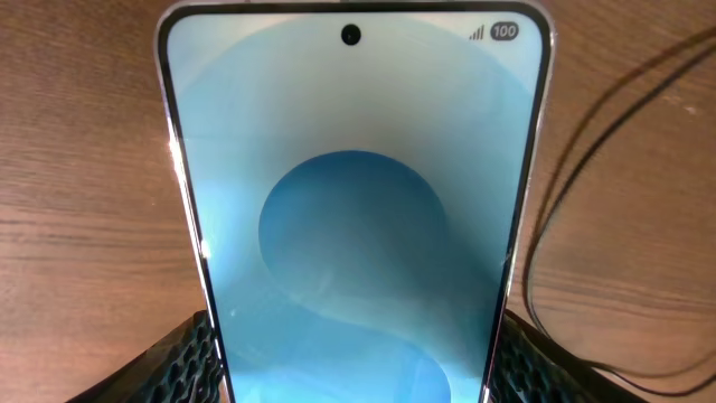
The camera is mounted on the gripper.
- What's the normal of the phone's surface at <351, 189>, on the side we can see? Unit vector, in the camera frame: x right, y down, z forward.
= (-0.02, 0.35, -0.94)
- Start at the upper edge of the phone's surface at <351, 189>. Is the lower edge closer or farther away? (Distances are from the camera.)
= farther away
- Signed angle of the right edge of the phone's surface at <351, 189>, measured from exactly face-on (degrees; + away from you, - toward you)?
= -2
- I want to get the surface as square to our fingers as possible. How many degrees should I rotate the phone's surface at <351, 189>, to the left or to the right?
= turn it 1° to the right
